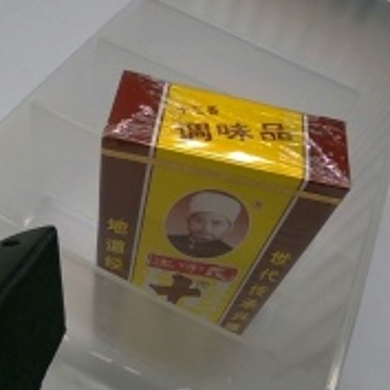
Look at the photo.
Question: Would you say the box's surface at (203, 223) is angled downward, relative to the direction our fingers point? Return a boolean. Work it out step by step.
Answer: Normal (right, down, forward): (-0.12, 0.78, -0.61)
Fingers: (0.00, -0.26, 0.96)
Result: true

